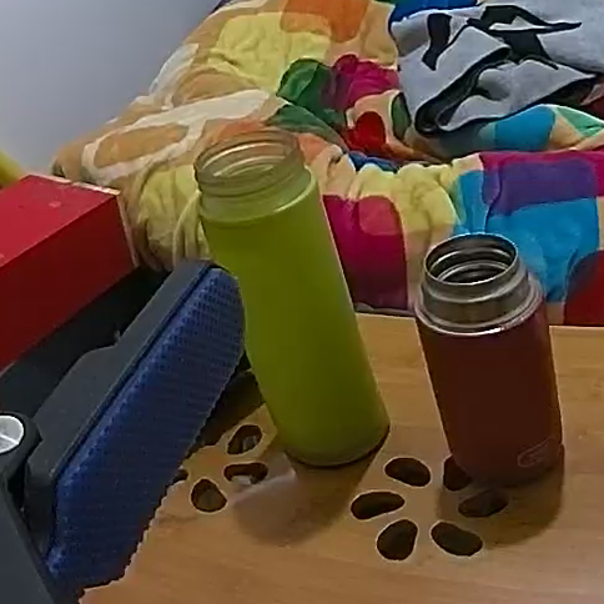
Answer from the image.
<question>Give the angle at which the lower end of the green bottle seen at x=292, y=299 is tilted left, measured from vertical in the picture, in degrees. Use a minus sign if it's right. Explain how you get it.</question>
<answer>Ends: lower x=350, y=461; upper x=243, y=133
Result: -18</answer>
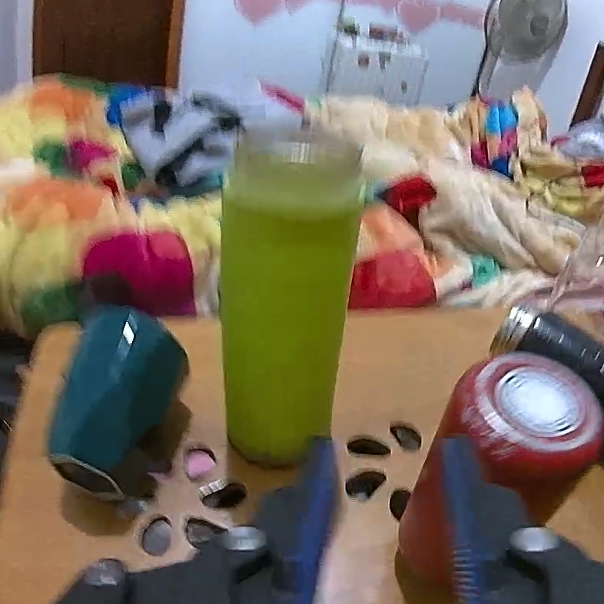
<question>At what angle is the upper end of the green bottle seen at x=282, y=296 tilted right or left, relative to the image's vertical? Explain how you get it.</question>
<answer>Ends: upper x=296, y=129; lower x=277, y=465
Result: right by 3 deg</answer>
